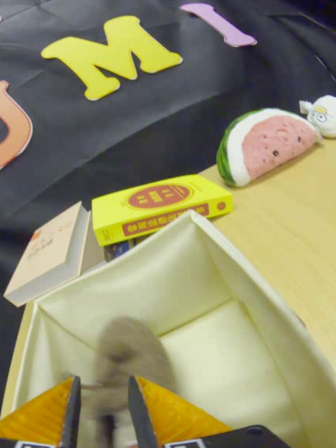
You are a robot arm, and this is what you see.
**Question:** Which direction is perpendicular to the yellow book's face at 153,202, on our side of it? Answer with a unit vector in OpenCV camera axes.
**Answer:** (-0.15, -0.85, -0.51)

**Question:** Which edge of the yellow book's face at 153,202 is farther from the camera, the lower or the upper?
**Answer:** The upper edge

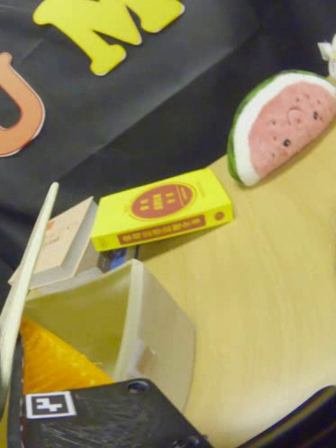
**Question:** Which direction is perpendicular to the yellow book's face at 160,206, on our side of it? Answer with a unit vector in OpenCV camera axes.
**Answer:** (-0.23, -0.77, -0.60)

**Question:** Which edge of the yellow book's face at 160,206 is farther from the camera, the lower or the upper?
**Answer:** The upper edge

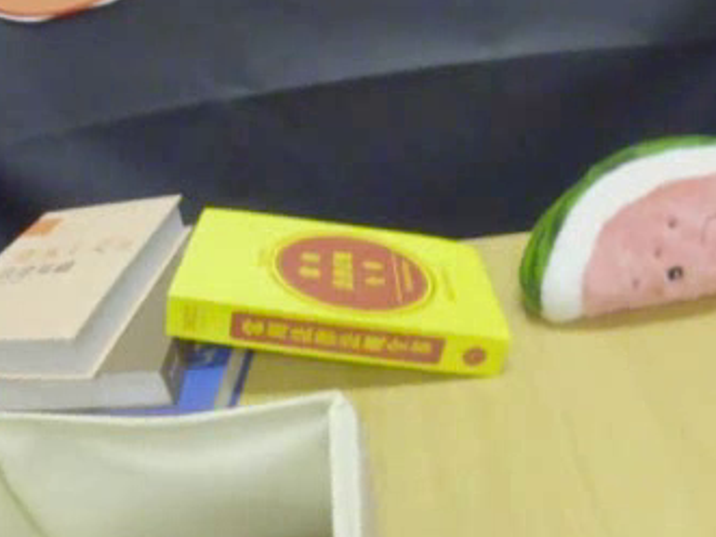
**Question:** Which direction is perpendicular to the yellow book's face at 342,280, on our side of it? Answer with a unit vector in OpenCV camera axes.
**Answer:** (0.17, -0.85, -0.51)

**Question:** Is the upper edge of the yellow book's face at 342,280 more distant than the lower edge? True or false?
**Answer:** True

